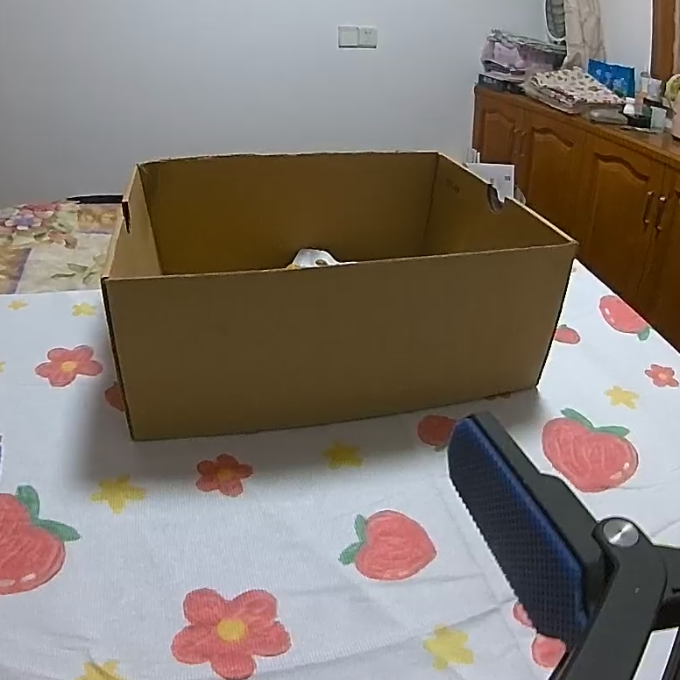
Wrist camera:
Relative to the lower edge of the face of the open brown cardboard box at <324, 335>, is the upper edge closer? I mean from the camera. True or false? True
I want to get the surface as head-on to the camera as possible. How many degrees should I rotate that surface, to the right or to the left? Turn it to the left by 17°
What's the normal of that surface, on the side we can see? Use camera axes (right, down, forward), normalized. (0.26, 0.59, -0.76)
